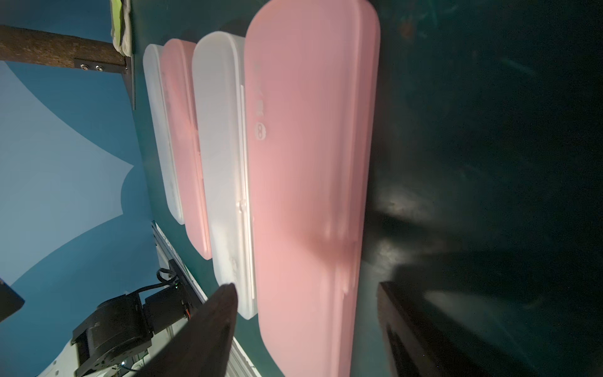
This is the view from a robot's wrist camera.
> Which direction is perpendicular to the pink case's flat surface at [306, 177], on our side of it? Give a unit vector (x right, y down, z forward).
[-0.70, 0.22, -0.68]
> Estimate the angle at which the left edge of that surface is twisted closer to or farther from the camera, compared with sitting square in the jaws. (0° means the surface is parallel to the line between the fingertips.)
farther from the camera by 44°
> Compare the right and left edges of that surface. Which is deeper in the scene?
the left edge
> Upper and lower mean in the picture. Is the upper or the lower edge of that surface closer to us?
the upper edge
